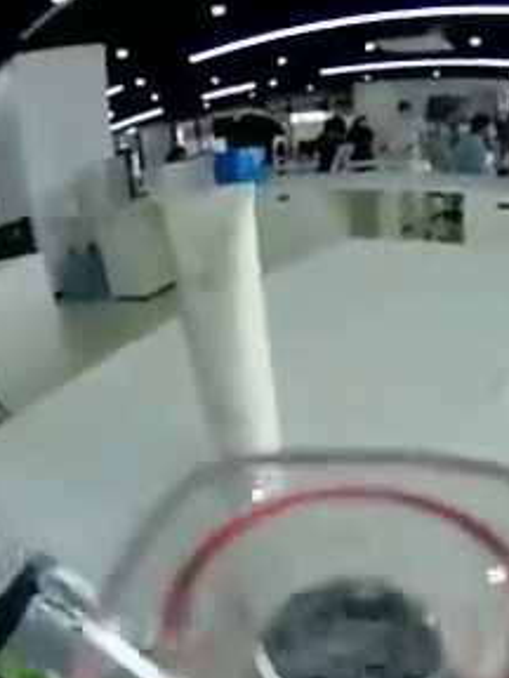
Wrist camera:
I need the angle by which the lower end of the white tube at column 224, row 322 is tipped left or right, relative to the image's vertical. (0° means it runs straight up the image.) right by 9 deg
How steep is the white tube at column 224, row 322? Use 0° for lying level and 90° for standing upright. 87 deg
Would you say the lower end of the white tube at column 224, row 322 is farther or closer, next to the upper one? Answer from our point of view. farther
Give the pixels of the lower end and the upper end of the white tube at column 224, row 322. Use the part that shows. column 248, row 456 and column 207, row 188
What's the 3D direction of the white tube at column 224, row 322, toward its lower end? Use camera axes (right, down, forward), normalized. x=0.14, y=0.94, z=0.31
